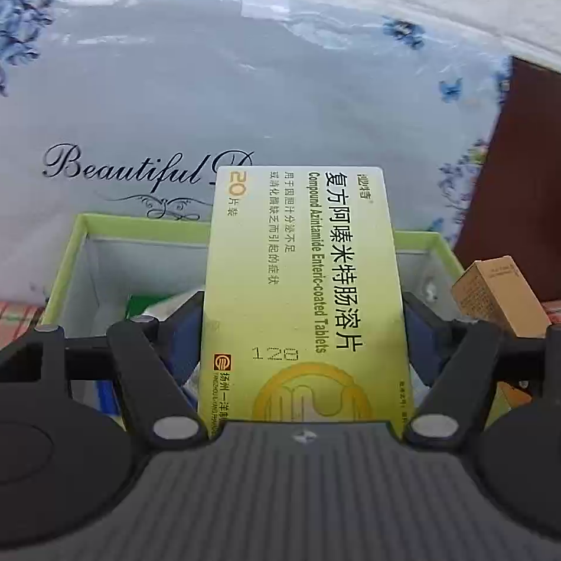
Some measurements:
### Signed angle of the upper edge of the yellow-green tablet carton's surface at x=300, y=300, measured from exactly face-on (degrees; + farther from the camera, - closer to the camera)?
20

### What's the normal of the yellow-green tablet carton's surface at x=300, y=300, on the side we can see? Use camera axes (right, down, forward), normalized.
x=-0.02, y=-0.38, z=-0.93

